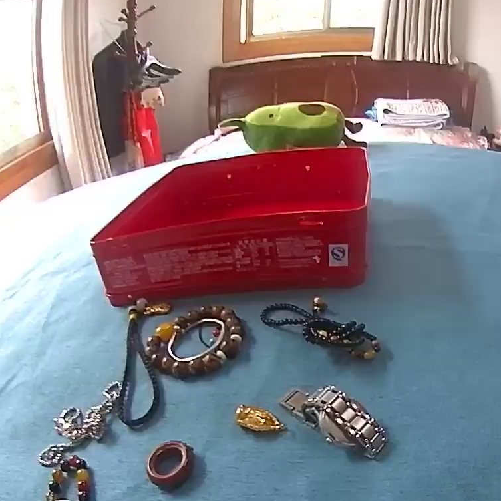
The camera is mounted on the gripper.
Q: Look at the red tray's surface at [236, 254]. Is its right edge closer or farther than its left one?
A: closer
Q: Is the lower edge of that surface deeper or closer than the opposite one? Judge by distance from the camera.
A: deeper
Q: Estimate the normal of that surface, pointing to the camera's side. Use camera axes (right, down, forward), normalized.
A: (-0.21, 0.42, -0.88)
